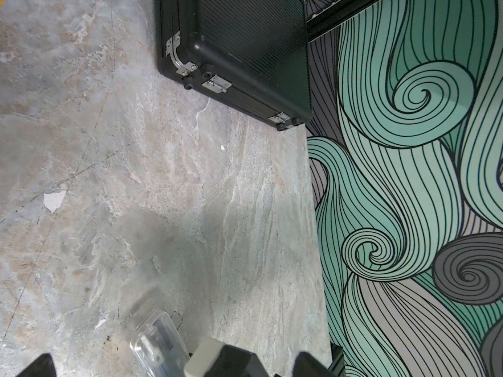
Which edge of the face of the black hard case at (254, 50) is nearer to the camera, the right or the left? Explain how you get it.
Normal (right, down, forward): x=0.84, y=-0.14, z=-0.52
Result: left
